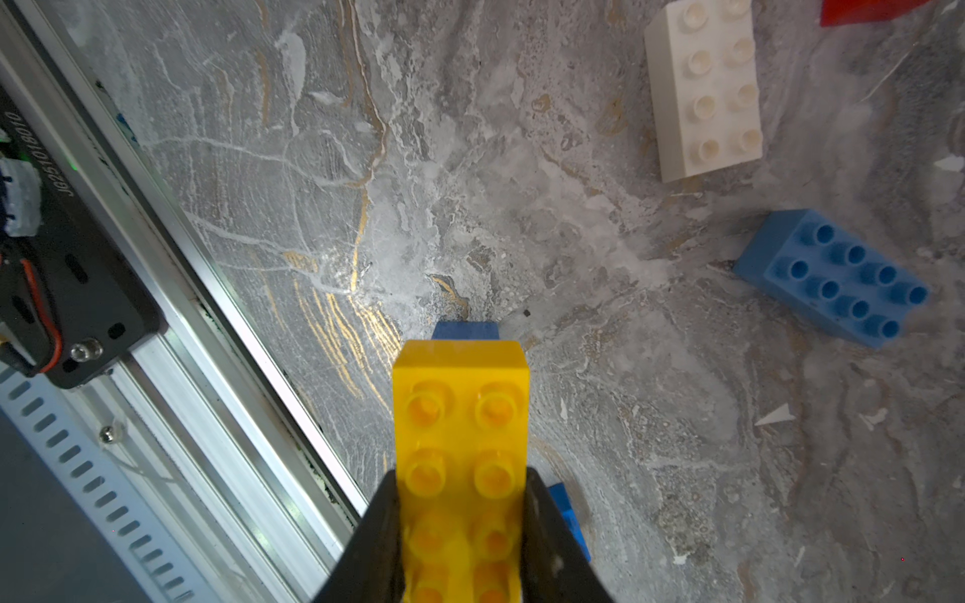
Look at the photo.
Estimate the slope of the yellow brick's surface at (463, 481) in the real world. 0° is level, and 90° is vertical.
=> 5 deg
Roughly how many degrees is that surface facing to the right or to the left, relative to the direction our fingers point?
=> 1 deg left
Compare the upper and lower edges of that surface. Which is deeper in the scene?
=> Lower
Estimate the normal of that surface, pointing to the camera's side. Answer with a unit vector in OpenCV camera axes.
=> (0.02, 0.10, -0.99)
